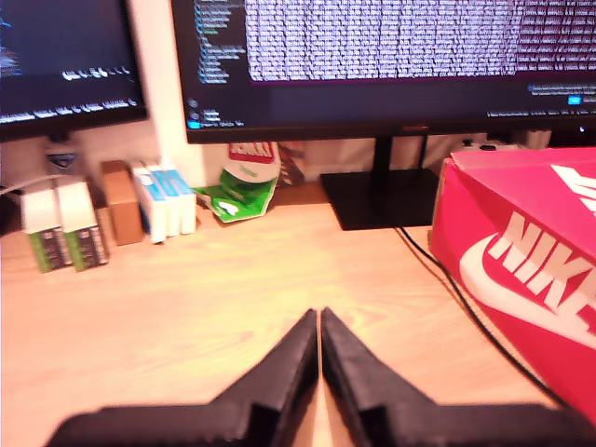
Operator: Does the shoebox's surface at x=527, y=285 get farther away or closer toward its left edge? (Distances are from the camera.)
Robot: farther away
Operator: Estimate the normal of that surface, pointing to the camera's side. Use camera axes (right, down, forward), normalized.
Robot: (-0.98, 0.04, -0.20)
